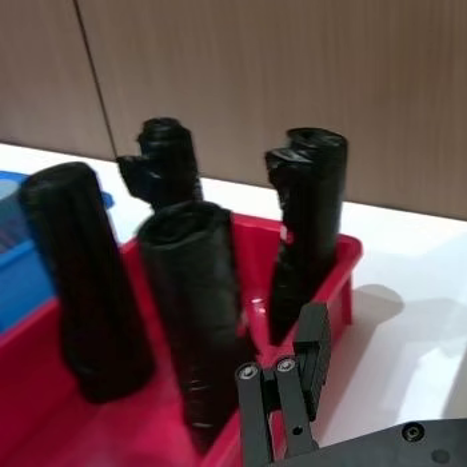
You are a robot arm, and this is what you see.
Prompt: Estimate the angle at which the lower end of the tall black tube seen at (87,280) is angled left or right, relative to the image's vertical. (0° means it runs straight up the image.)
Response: 16° right

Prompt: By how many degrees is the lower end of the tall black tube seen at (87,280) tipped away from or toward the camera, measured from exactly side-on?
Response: 32° away from the camera

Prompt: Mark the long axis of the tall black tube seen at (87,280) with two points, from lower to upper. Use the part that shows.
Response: (121,397) and (54,166)

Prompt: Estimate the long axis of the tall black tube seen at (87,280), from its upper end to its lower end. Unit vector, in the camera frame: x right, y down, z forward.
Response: (0.14, 0.85, 0.50)

